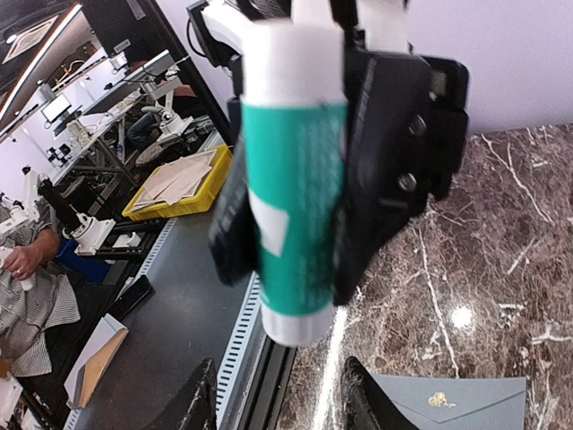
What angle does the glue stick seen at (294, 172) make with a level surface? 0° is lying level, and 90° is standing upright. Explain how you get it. Ends: lower (299, 345); upper (286, 0)
Axis, upper to lower (right, down, forward): (0.04, 0.89, 0.45)
Up: (-0.39, -0.67, -0.63)
Result: 64°.
